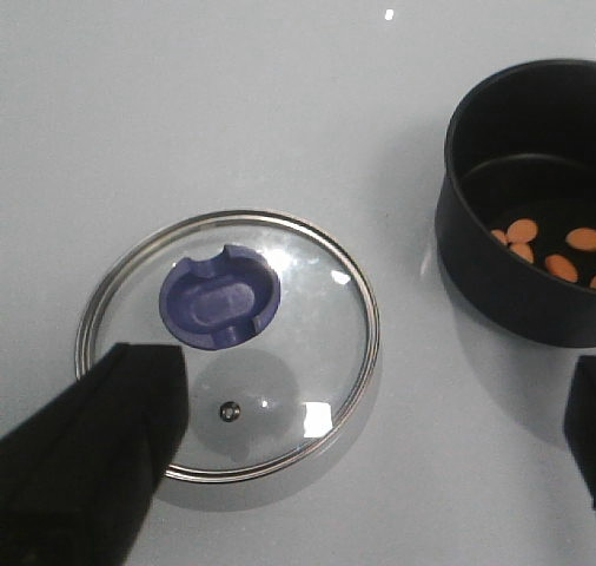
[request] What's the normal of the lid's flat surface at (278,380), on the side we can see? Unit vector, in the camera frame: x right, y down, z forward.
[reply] [-0.07, -0.46, -0.89]
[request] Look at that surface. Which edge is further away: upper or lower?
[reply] Upper.
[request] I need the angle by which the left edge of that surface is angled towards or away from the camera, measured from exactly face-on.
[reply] Away by 6°.
